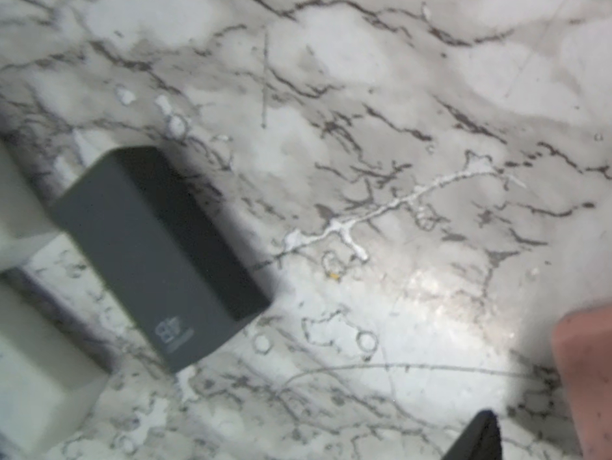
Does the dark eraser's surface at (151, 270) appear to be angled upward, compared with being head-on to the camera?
no

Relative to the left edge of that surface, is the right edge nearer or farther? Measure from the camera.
nearer

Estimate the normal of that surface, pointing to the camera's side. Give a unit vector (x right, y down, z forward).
x=-0.64, y=0.23, z=-0.74

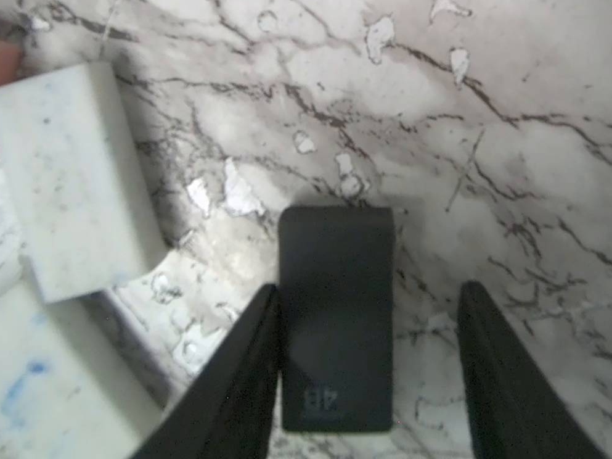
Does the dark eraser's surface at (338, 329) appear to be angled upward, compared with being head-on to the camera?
no

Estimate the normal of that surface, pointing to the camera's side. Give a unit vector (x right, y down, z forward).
x=-0.12, y=0.37, z=-0.92

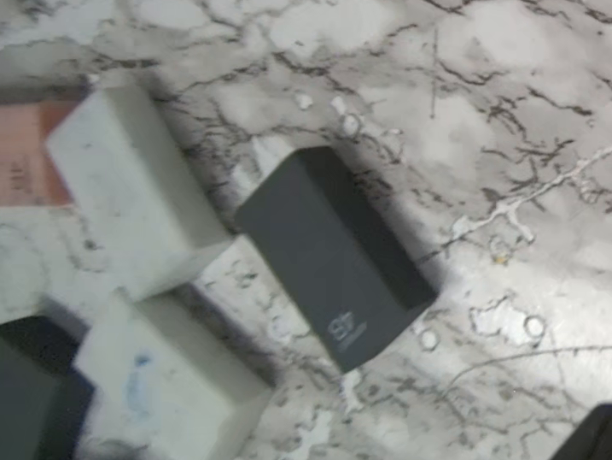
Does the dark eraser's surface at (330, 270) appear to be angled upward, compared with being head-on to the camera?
no

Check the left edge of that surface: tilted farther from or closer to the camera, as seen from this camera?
farther from the camera

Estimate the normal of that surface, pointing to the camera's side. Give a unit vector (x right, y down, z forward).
x=-0.74, y=0.18, z=-0.65

